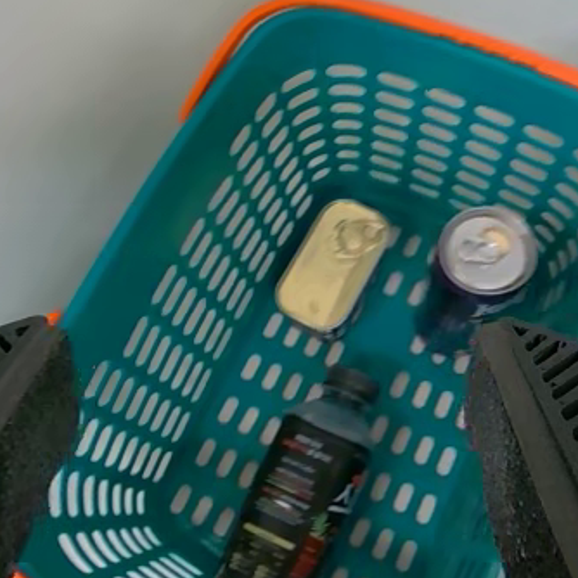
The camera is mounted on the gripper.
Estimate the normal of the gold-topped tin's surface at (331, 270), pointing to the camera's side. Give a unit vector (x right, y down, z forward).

(-0.07, -0.32, -0.94)

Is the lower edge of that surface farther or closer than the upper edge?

Closer.

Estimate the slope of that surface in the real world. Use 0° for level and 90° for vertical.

2°.

